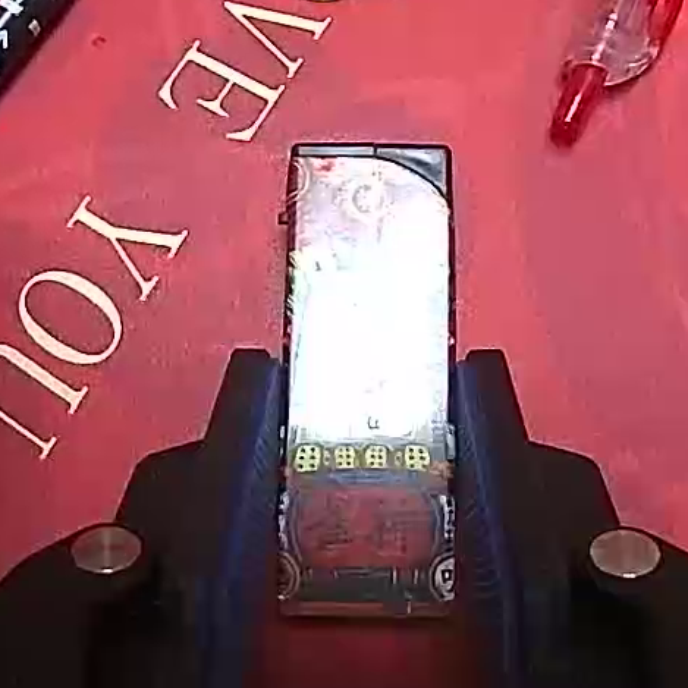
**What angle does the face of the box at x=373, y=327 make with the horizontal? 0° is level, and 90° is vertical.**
2°.

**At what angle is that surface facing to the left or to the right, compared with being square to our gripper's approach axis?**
0°.

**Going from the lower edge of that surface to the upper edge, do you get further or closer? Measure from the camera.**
Further.

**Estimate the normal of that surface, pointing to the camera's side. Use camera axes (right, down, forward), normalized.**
[-0.02, -0.22, -0.98]

